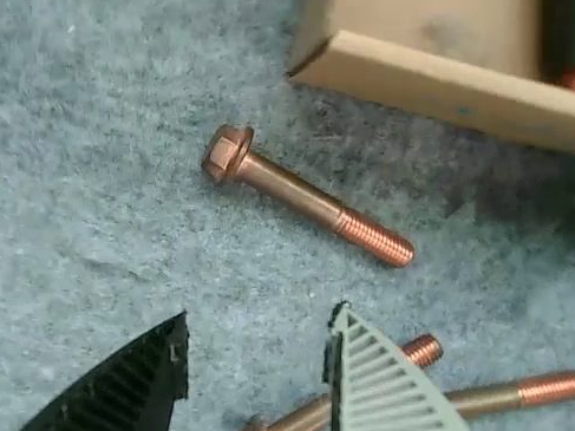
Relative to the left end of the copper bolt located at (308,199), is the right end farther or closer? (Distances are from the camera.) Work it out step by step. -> Ends: right (411,259); left (209,141)
Axis, left to right (right, down, forward): (0.84, 0.49, 0.23)
Result: Farther
